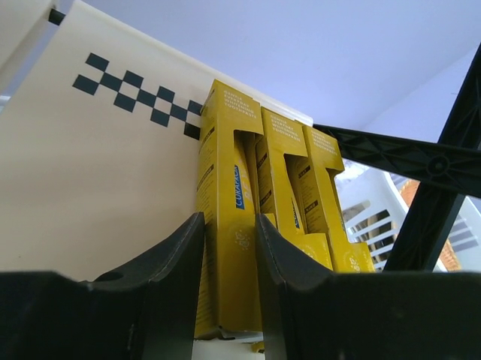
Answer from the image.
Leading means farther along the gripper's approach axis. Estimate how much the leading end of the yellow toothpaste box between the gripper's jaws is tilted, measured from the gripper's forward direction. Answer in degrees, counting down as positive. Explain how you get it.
Ends: upper <227, 80>; lower <228, 337>
Axis, lower to upper (right, down, forward): x=-0.03, y=-0.79, z=0.62
Fingers: x=0.00, y=-0.76, z=0.65
Result: -2
